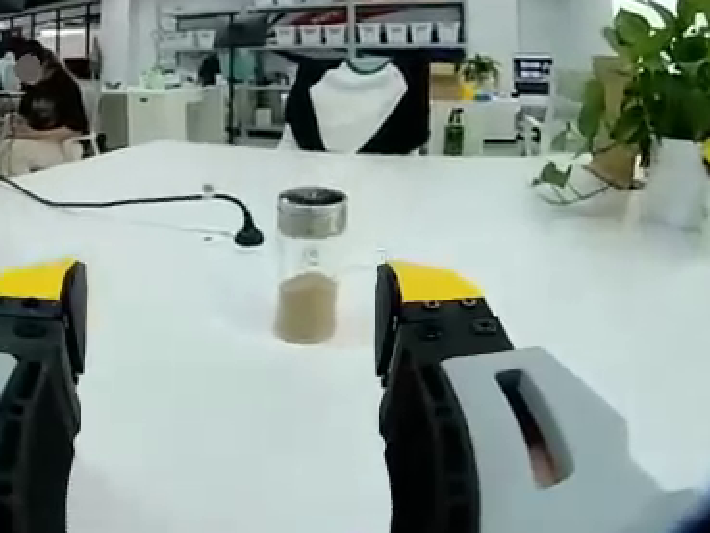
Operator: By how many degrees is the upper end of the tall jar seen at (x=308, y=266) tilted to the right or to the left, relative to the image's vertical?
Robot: to the right by 4°
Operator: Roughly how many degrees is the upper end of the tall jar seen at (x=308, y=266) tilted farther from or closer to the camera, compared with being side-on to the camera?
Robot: closer to the camera by 30°
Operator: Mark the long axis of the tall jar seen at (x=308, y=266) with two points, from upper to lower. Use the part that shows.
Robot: (x=313, y=187) and (x=302, y=343)
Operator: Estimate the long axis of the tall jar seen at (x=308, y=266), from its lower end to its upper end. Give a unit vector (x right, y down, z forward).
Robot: x=0.08, y=-0.87, z=-0.48
